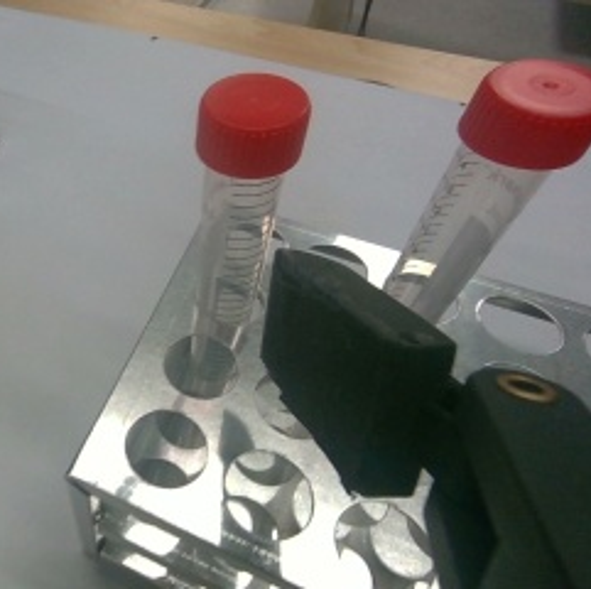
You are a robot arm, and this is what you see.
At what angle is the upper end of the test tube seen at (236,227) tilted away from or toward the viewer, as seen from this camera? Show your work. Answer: Ends: upper (260,75); lower (215,367)
Axis, lower to upper (right, down, forward): (0.18, -0.63, -0.75)
Result: Toward the viewer by 47 deg.
